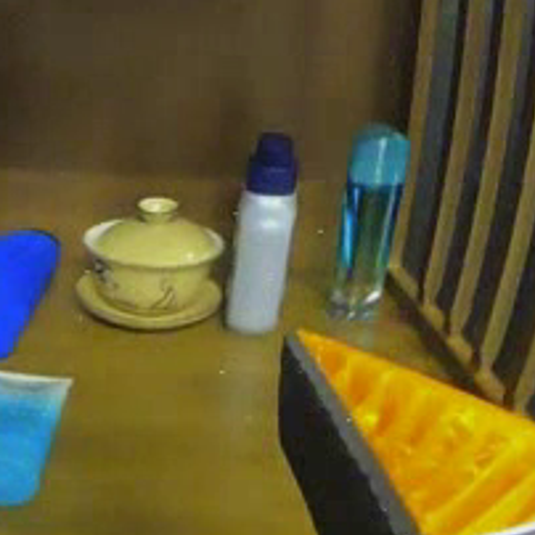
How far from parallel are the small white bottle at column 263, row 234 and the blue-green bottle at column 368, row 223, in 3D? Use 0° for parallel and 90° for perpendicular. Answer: 8°
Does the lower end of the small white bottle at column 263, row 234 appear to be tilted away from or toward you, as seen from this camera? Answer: away
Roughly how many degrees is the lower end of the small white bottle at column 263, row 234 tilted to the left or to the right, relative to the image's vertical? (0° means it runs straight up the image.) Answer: 7° left
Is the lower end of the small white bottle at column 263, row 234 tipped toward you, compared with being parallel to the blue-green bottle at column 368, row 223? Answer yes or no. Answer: yes
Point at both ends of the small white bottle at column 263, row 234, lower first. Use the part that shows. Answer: column 249, row 335 and column 275, row 133
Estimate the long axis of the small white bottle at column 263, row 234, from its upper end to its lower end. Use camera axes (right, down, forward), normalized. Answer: (-0.10, 0.93, 0.36)
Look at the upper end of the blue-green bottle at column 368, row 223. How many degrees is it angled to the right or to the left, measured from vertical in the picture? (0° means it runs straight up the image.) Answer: 10° right
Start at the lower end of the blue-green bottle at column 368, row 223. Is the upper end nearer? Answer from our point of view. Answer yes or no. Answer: yes
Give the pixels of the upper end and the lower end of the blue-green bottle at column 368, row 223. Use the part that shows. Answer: column 383, row 123 and column 349, row 323
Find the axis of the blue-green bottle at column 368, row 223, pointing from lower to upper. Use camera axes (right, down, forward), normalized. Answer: (0.09, -0.87, -0.49)
